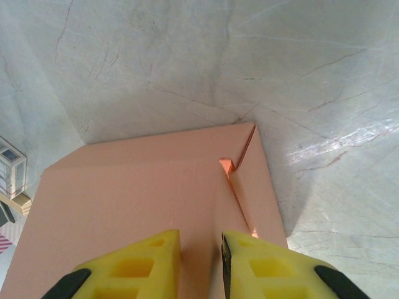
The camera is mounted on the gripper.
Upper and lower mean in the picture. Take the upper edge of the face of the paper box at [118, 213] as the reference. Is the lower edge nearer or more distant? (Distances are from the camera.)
Nearer.
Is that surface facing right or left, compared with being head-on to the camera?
Left.
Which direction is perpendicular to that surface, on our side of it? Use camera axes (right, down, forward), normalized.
x=-0.48, y=-0.41, z=-0.78
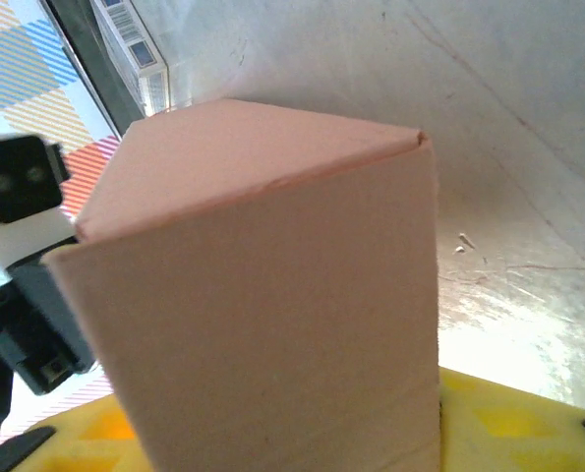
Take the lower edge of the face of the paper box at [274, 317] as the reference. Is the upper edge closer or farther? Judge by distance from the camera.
Closer.
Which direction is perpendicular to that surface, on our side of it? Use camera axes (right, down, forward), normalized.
x=0.30, y=0.31, z=-0.90
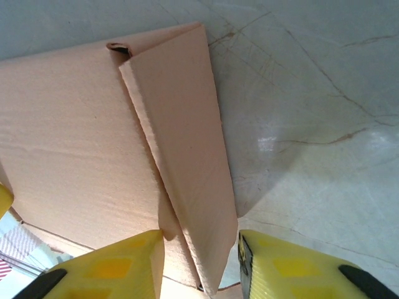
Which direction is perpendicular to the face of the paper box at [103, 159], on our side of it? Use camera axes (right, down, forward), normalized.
x=-0.46, y=0.50, z=-0.73
